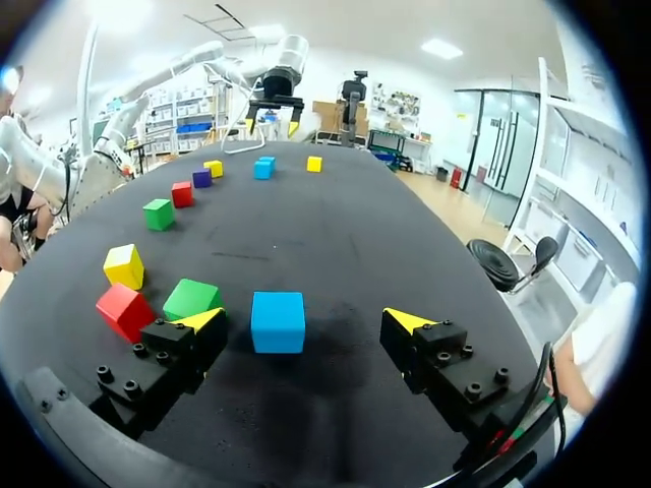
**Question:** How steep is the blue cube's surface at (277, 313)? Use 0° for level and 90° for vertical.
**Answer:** 2°.

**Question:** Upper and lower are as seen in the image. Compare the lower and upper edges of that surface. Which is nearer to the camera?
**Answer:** The lower edge.

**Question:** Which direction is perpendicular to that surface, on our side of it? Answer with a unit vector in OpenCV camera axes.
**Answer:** (0.10, -0.83, -0.55)

